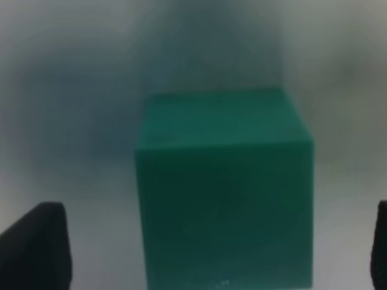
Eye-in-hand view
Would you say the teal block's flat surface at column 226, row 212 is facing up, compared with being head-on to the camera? No
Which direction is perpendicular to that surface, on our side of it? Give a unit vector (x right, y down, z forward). [-0.01, 0.36, -0.93]
